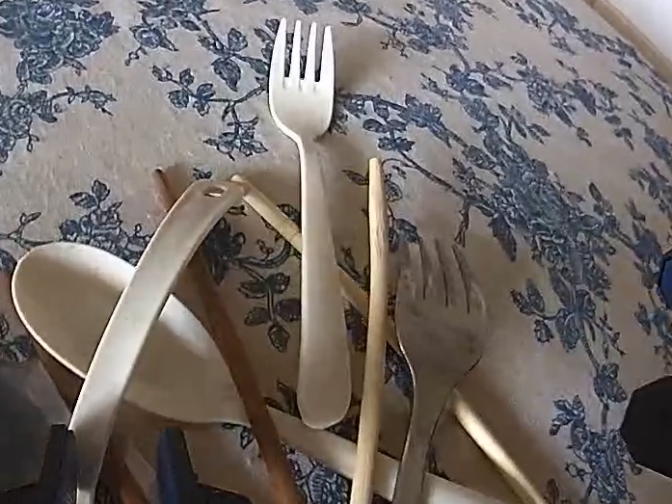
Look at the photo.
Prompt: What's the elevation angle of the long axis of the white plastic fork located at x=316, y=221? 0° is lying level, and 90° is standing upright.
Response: 4°.

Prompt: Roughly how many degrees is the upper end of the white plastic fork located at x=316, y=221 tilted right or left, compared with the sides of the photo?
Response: Left by 5°.

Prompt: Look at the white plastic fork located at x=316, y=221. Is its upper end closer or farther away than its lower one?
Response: Farther away.

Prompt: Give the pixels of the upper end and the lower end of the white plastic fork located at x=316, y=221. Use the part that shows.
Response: x=290, y=18 and x=326, y=427

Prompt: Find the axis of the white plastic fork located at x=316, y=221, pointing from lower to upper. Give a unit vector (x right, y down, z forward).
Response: (-0.07, -0.79, 0.61)

